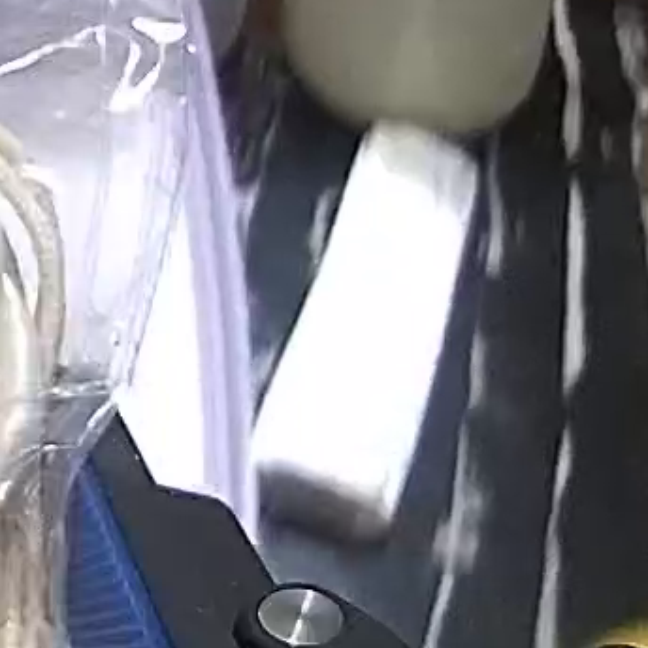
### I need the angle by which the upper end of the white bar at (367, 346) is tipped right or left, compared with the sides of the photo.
18 degrees right

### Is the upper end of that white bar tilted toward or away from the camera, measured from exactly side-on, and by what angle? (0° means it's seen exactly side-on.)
38 degrees away

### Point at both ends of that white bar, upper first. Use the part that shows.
(427, 133) and (293, 554)

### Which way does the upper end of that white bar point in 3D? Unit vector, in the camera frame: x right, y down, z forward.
(0.26, -0.76, 0.59)

